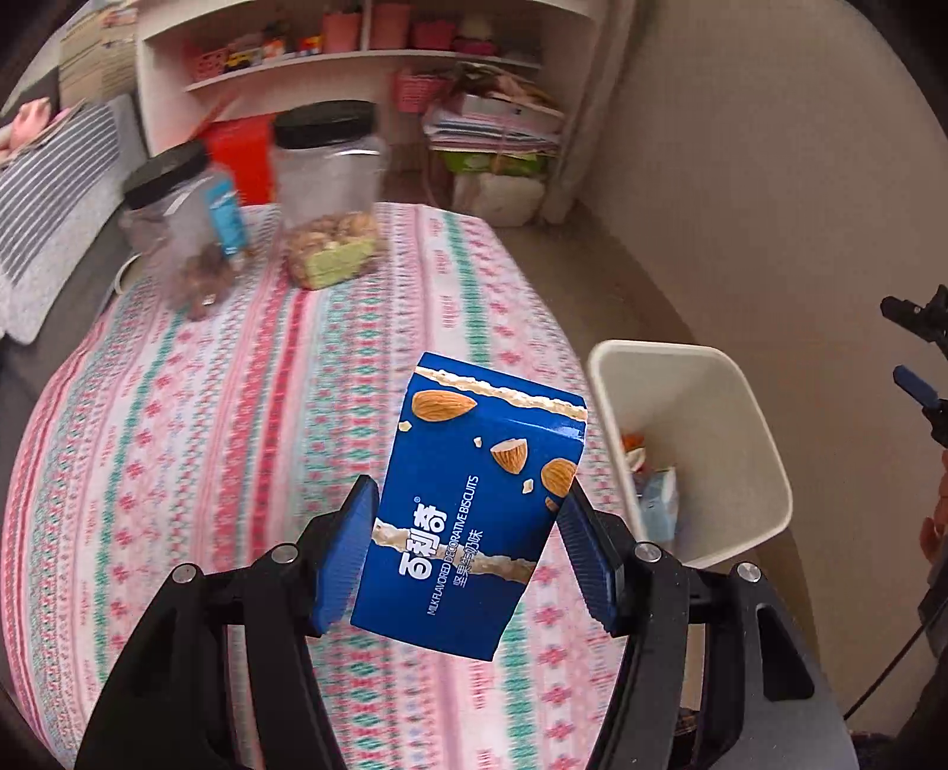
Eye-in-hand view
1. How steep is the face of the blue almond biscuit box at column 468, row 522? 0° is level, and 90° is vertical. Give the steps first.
Normal (right, down, forward): [0.00, 0.01, -1.00]
Up: [0.14, -0.56, -0.82]
Result: 35 deg
